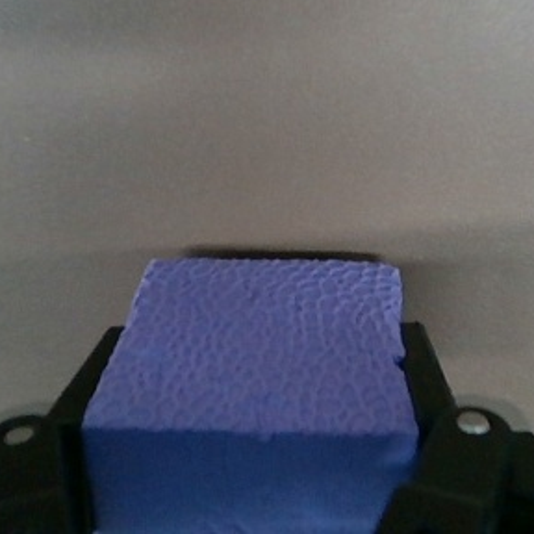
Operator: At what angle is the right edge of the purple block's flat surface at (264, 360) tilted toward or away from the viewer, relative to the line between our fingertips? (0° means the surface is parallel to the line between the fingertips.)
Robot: 0°.
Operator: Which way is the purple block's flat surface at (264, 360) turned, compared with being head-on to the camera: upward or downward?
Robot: Up.
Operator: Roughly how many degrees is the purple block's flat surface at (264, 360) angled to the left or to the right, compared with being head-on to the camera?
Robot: Left by 3°.
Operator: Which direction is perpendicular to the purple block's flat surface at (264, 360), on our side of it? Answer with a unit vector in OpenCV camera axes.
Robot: [-0.03, -0.87, -0.49]
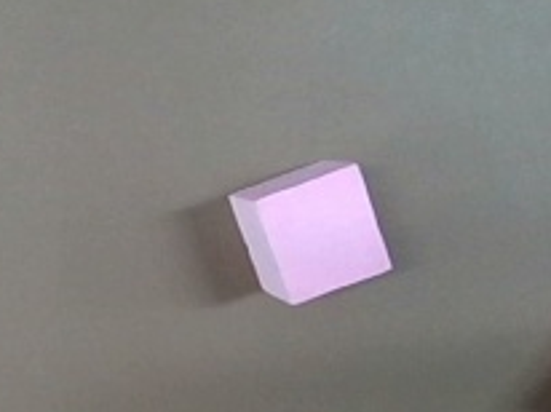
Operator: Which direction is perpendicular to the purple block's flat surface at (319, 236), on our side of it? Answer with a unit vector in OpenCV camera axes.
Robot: [0.27, 0.05, -0.96]
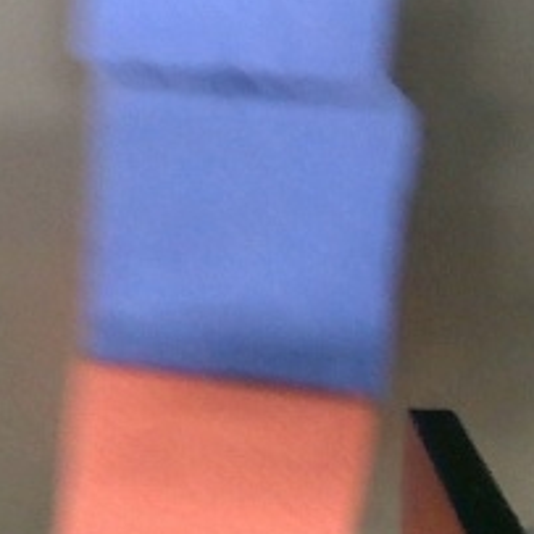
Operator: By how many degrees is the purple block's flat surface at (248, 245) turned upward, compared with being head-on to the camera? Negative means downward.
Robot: -21
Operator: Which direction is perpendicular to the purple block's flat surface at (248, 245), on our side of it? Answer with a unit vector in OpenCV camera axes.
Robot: [-0.04, 0.37, -0.93]
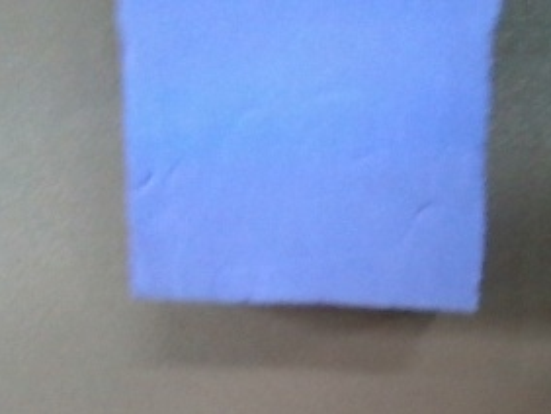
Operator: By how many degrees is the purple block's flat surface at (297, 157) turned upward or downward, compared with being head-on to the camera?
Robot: Up by 7°.
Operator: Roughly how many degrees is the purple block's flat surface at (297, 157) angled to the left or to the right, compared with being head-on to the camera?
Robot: Left by 4°.
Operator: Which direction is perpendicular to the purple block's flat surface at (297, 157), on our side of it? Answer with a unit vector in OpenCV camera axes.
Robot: [-0.10, -0.07, -0.99]
